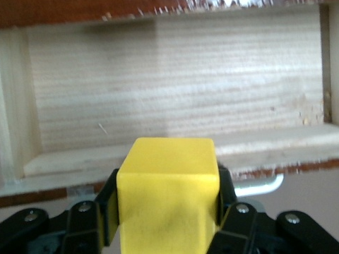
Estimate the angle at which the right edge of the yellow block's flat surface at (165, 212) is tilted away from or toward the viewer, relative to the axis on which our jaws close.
1 deg toward

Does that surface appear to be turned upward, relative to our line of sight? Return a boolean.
False

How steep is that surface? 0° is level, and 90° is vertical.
7 deg

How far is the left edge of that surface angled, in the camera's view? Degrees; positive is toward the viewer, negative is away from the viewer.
-6

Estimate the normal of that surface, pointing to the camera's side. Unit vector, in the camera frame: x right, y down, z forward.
(-0.08, 0.24, -0.97)

